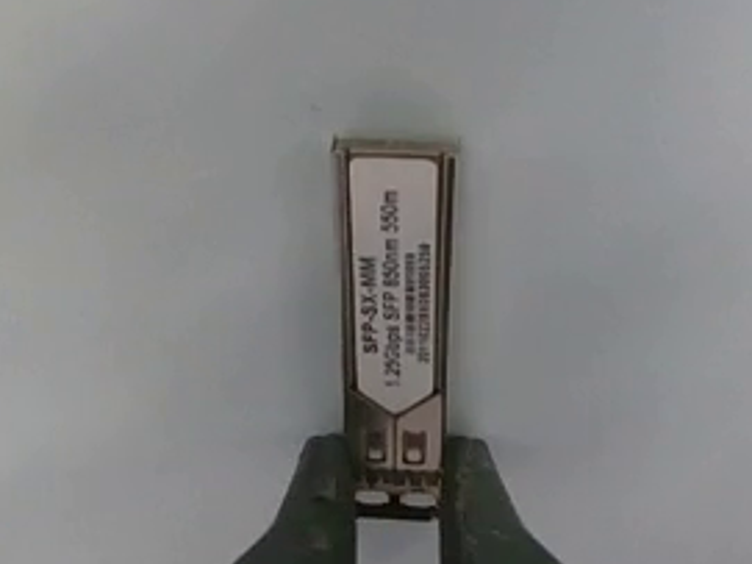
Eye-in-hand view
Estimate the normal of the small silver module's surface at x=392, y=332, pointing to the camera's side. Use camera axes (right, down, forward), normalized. (-0.10, 0.54, -0.84)
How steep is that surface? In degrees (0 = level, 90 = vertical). 3 degrees
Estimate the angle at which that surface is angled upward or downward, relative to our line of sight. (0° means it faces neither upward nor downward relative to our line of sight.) Downward by 35 degrees
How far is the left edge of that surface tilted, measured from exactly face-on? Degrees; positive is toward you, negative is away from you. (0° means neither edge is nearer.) -6
